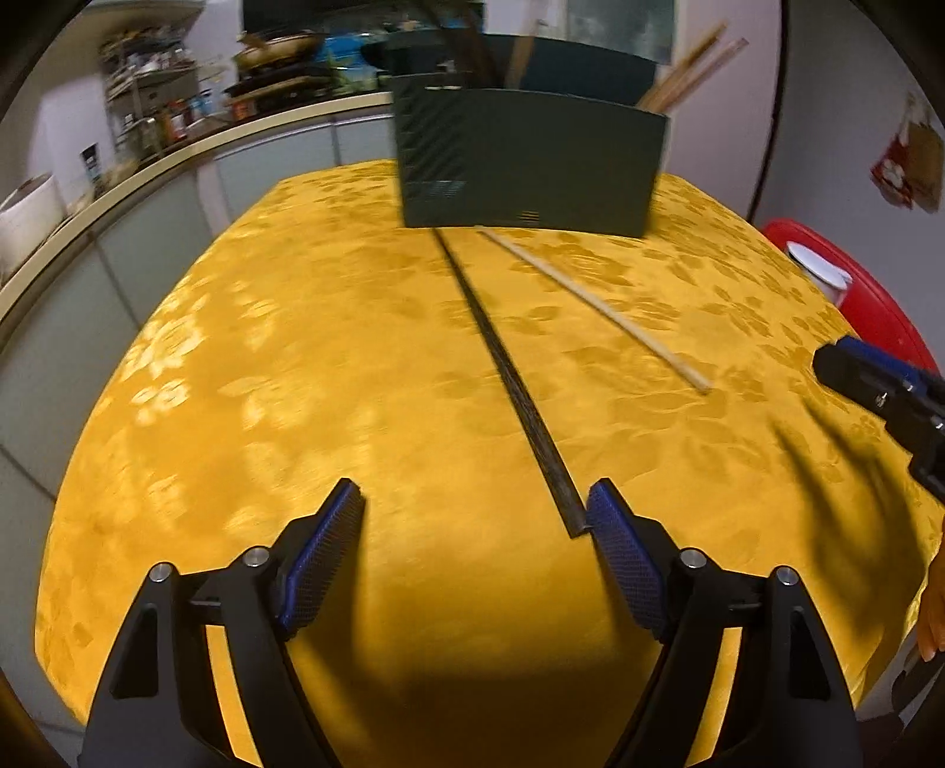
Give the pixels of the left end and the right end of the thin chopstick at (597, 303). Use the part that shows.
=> (475, 227) and (709, 391)
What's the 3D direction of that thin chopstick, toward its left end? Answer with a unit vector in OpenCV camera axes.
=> x=-0.56, y=-0.61, z=0.56
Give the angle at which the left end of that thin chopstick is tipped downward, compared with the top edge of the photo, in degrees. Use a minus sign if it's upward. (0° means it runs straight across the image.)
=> -35
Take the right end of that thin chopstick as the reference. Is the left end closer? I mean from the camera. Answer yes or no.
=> No.
